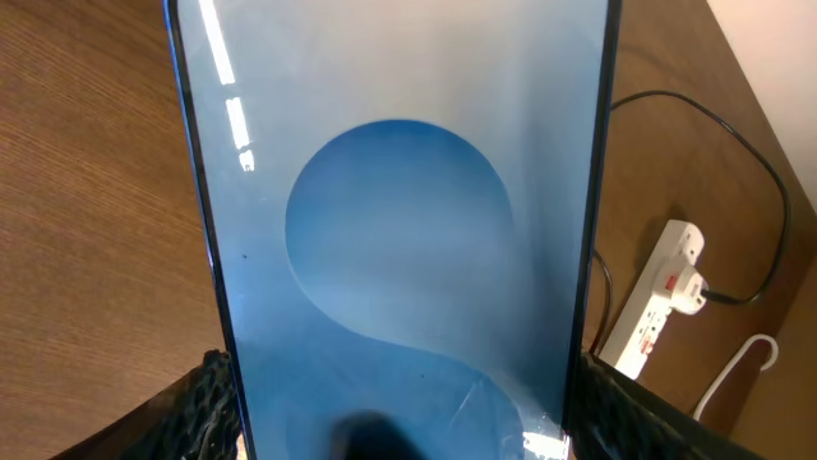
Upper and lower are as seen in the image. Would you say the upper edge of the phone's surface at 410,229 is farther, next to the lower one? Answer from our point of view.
no
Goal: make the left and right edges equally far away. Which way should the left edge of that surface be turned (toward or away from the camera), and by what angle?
turn it away from the camera by 3°
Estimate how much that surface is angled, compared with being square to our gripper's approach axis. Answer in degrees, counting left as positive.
-3
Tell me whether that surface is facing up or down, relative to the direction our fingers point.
up
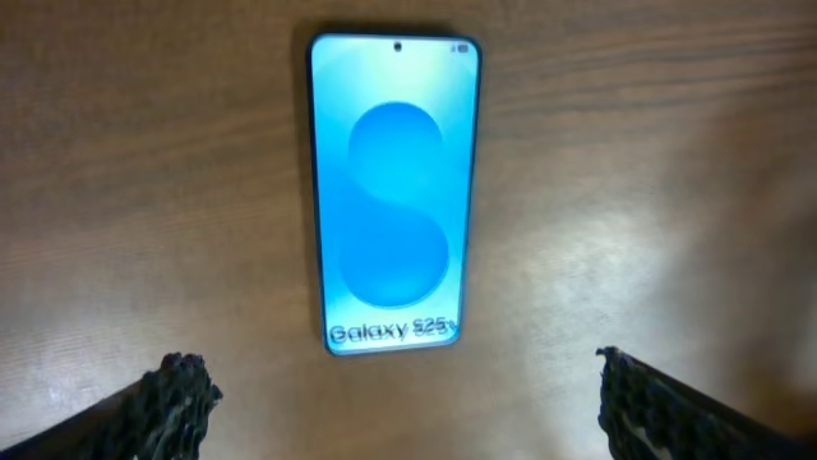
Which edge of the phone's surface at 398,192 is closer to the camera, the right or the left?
the left edge
